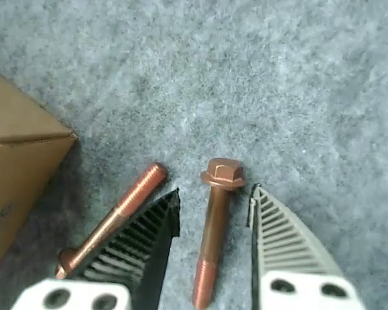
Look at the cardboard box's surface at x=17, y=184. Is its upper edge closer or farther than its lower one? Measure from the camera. closer
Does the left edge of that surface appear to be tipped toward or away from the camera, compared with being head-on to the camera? toward
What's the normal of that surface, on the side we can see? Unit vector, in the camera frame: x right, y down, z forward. (0.80, 0.59, -0.05)
